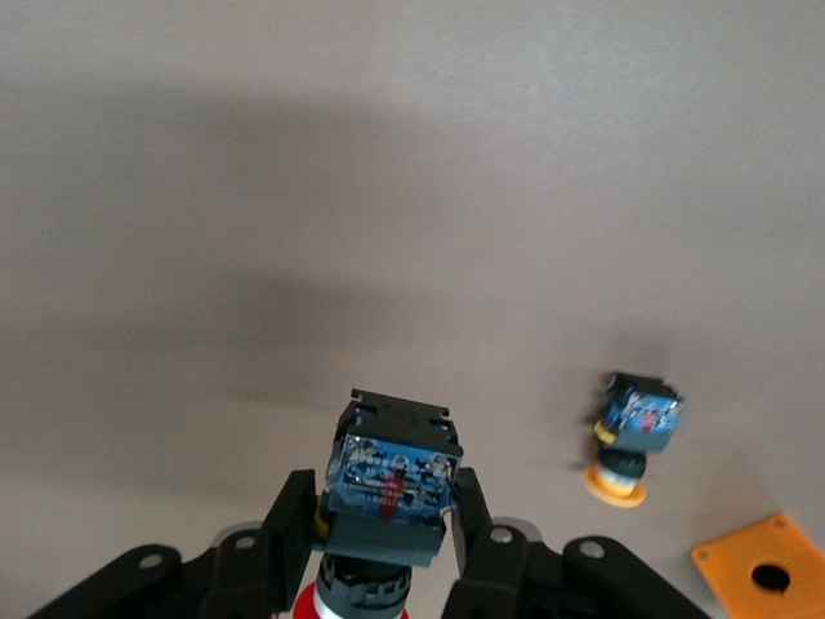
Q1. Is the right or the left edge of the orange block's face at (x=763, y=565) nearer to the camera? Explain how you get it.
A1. Normal (right, down, forward): [-0.53, -0.77, -0.34]
Result: The right edge

